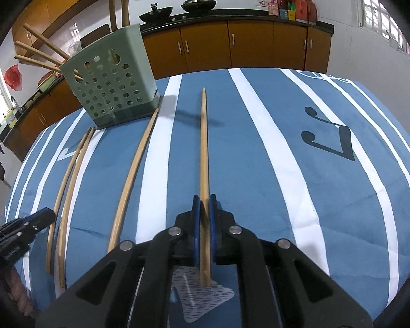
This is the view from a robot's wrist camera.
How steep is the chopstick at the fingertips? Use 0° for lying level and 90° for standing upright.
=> 1 deg
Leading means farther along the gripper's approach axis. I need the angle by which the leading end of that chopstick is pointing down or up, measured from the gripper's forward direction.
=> 37 deg up
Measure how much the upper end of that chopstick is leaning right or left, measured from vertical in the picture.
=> 1 deg left
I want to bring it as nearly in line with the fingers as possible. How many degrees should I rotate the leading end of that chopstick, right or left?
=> Turn it 1 deg right
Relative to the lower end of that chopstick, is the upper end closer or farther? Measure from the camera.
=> Farther
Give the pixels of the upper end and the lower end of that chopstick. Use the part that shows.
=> (203, 88) and (206, 286)
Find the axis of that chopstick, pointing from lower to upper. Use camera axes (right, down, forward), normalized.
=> x=-0.01, y=-0.79, z=0.61
